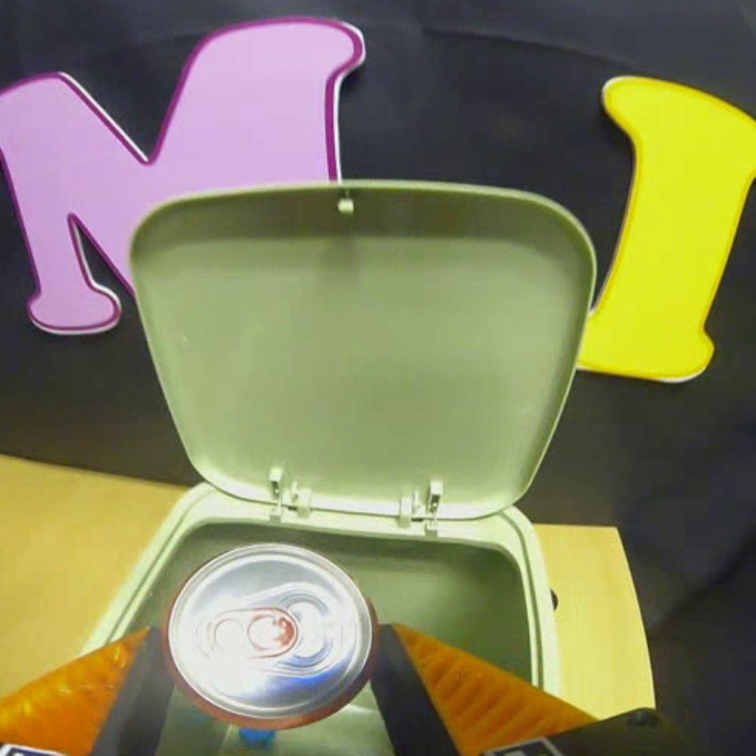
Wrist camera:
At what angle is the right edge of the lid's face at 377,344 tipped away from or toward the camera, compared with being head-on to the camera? toward the camera by 7 degrees
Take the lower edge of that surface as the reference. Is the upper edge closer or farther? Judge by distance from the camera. closer
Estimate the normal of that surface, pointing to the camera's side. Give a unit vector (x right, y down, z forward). (-0.11, 0.58, -0.81)
